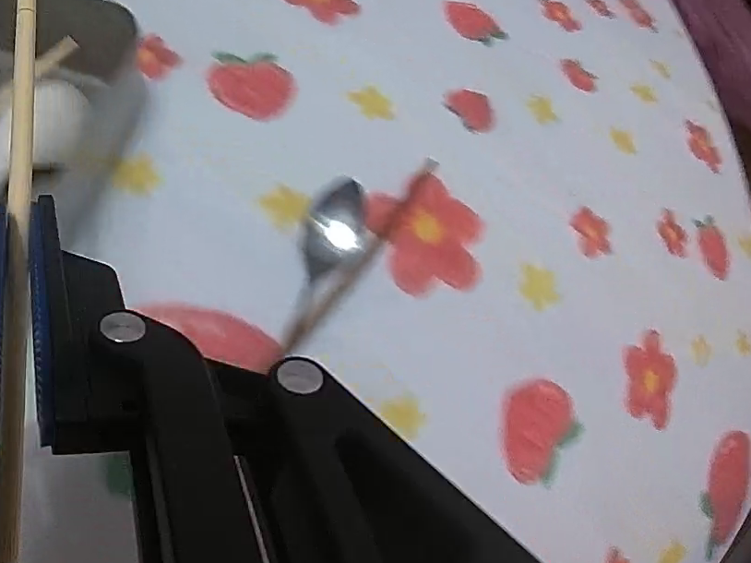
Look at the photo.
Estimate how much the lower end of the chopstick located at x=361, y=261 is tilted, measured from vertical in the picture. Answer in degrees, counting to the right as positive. -39
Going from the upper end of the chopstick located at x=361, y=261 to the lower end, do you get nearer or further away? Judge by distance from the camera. nearer
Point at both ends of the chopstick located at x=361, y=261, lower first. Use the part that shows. x=277, y=355 and x=435, y=160
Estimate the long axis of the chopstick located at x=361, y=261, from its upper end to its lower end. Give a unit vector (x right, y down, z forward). (-0.51, 0.63, -0.58)
